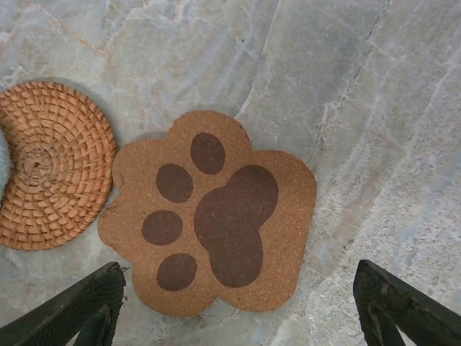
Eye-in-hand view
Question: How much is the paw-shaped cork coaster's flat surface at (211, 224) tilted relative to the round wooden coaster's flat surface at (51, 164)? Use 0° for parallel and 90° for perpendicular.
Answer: 1°

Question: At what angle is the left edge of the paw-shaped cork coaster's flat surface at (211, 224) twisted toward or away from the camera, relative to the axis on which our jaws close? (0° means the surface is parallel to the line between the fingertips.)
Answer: 5° away from the camera

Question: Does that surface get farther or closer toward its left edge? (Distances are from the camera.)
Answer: farther

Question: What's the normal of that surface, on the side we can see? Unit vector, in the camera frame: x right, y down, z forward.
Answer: x=-0.11, y=-0.09, z=-0.99

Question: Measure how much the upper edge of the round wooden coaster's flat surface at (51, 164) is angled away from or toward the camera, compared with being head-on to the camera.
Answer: 7° away from the camera

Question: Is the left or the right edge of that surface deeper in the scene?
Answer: the left edge

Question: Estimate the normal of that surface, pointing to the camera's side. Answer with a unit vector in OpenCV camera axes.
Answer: x=-0.11, y=-0.08, z=-0.99

